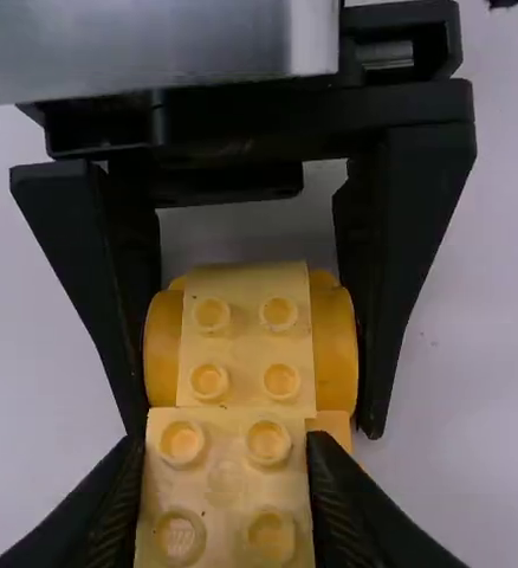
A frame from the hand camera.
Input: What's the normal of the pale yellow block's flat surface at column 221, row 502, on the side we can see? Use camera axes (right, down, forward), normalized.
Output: [0.00, -0.47, -0.88]
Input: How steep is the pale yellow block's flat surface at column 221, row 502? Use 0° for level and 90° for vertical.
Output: 3 degrees.
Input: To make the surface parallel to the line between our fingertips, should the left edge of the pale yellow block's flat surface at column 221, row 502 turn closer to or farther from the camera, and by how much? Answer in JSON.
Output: {"turn": "closer", "degrees": 2}
